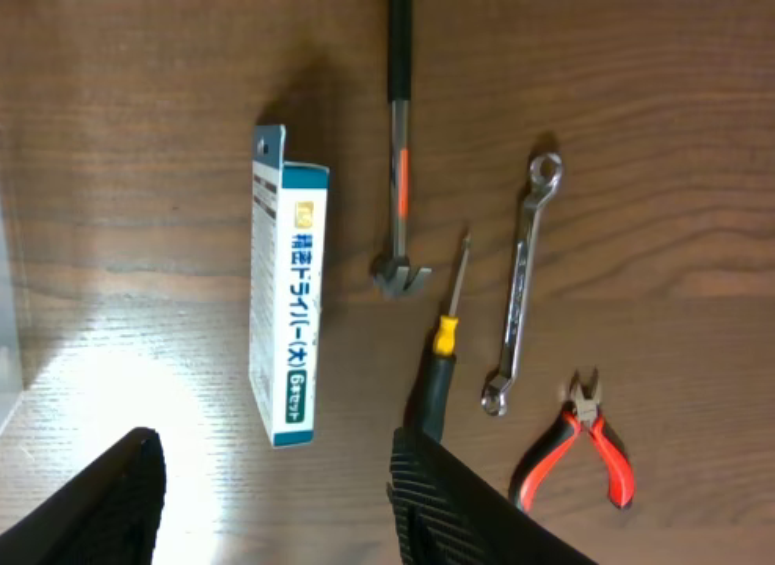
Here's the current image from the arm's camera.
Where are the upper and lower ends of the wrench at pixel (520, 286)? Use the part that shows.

(543, 152) and (497, 417)

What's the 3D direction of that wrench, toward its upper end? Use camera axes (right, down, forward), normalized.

[0.10, -0.97, -0.24]

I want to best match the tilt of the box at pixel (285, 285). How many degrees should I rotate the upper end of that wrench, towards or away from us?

Turn it towards us by 1°

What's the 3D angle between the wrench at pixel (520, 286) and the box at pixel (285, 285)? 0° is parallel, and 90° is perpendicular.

1°

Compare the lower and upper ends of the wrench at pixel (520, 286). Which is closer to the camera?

Upper

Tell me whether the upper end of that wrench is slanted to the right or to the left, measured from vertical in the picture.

Right

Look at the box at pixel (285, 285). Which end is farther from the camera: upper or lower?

Lower

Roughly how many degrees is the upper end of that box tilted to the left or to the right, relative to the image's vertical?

Right by 2°

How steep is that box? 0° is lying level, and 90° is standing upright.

0°

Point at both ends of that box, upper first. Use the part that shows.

(291, 126) and (279, 446)

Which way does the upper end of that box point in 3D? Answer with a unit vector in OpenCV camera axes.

[0.09, -0.96, -0.25]

